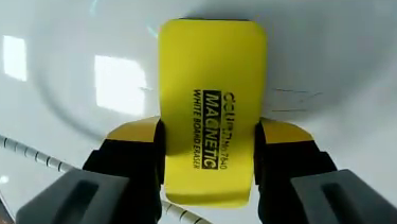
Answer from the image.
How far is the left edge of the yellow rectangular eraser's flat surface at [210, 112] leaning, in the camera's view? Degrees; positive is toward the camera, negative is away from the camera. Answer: -3
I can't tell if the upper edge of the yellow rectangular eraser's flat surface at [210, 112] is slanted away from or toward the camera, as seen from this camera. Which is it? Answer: Toward.
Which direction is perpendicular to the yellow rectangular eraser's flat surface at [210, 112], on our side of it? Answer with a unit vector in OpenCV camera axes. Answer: (-0.10, 0.36, -0.93)
